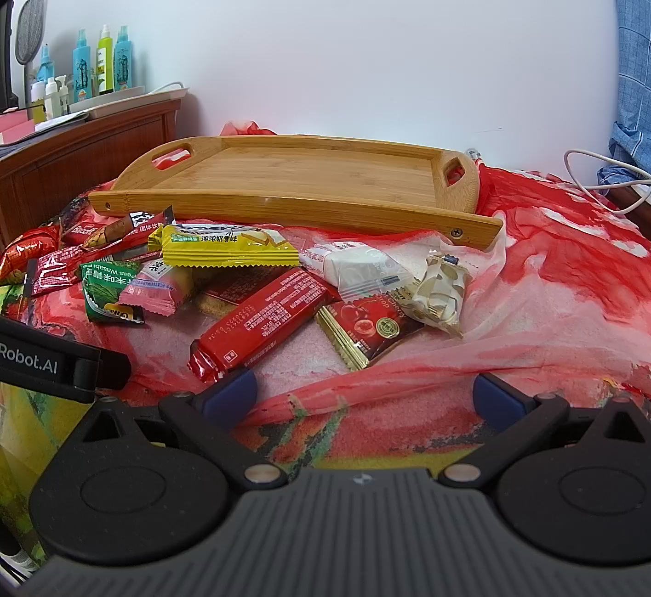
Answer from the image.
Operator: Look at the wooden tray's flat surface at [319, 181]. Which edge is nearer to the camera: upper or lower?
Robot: the lower edge
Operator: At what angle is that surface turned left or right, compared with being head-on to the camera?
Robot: right by 2 degrees
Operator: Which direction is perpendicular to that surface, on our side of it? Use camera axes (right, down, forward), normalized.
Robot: (0.00, -0.81, -0.58)
